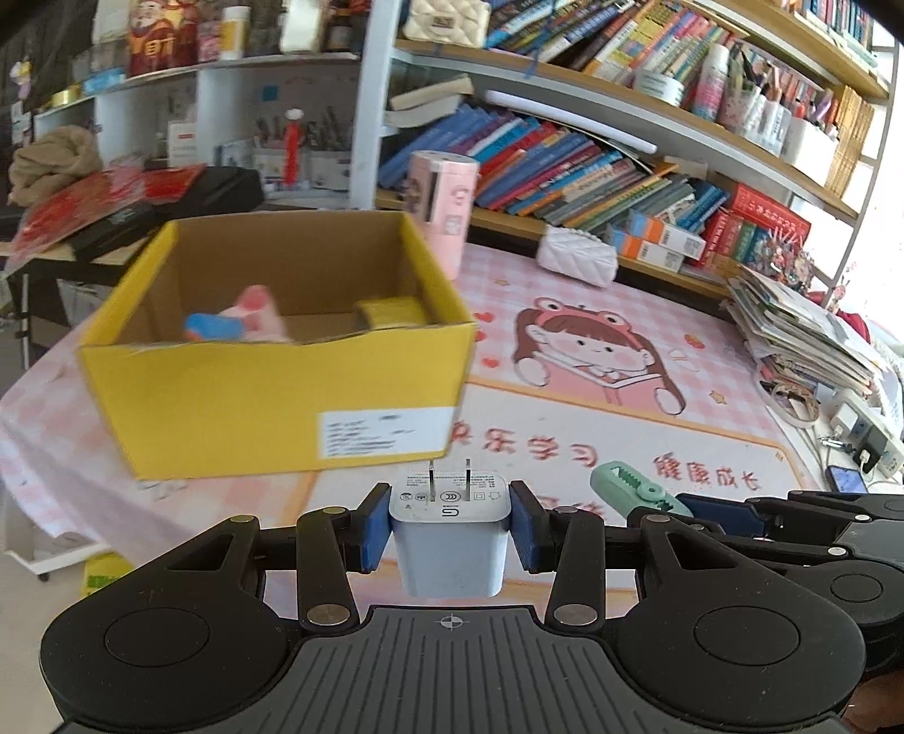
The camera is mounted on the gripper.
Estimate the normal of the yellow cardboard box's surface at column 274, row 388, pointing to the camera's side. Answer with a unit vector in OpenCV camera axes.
x=0.28, y=0.62, z=-0.73
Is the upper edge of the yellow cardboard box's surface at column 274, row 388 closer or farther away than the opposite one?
closer
